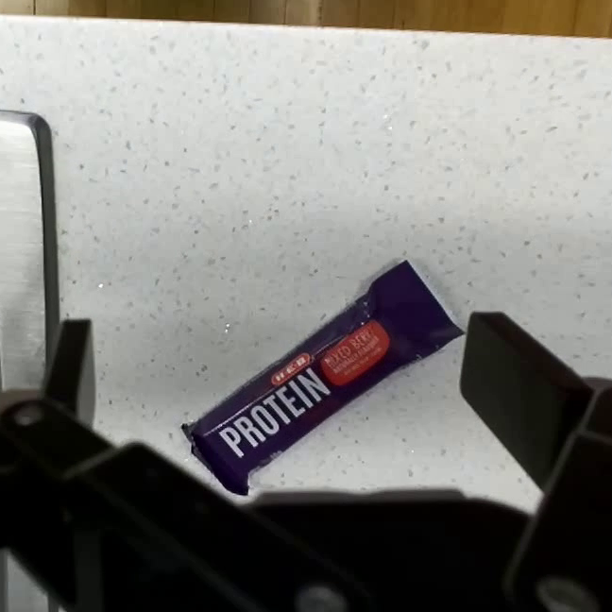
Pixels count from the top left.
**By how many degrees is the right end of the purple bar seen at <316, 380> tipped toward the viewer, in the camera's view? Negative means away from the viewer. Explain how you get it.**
Ends: right <434, 290>; left <203, 467>
Axis, left to right (right, down, forward): (0.77, -0.63, -0.04)
Result: 6

